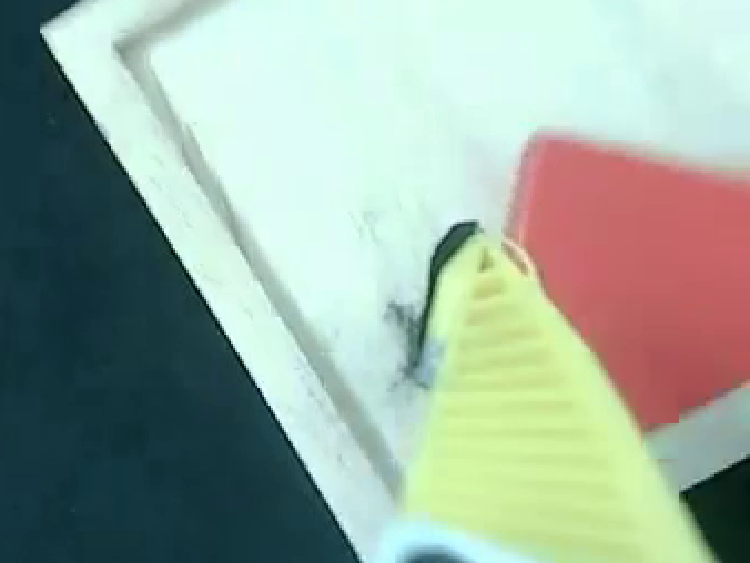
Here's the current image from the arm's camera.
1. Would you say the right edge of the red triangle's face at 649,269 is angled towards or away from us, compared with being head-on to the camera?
away from us
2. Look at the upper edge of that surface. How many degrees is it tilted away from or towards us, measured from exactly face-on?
2 degrees towards us
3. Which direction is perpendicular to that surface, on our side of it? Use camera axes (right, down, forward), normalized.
x=0.15, y=0.07, z=-0.99
